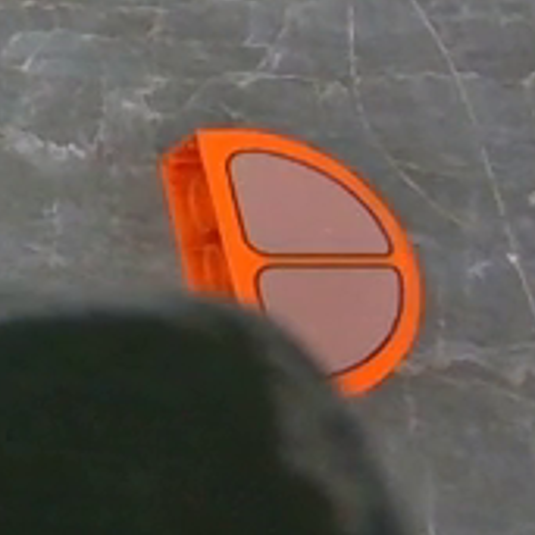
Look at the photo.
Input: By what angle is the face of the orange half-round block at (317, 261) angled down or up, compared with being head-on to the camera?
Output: up by 13°
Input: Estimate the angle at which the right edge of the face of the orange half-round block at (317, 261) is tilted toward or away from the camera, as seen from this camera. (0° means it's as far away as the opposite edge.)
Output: away from the camera by 22°
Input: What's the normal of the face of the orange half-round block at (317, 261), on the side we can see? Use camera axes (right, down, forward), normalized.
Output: x=0.35, y=-0.21, z=-0.92
